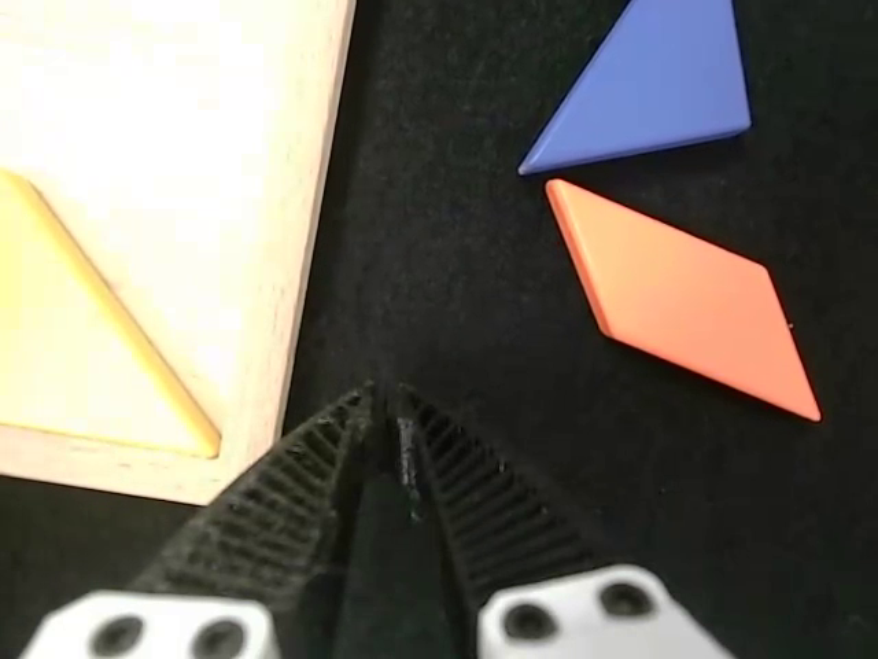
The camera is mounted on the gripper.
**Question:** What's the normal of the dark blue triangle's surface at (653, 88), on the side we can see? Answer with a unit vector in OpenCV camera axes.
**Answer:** [0.04, 0.07, -1.00]

